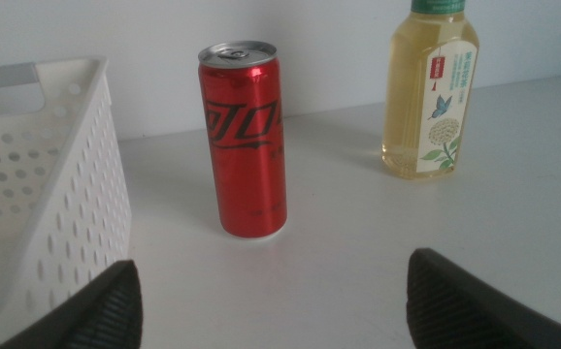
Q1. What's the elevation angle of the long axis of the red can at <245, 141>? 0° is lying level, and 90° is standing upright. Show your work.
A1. Ends: upper <236, 41>; lower <254, 237>
Axis, lower to upper (right, down, forward): (-0.04, -0.83, -0.55)
Up: (-0.05, -0.86, -0.51)
Result: 87°

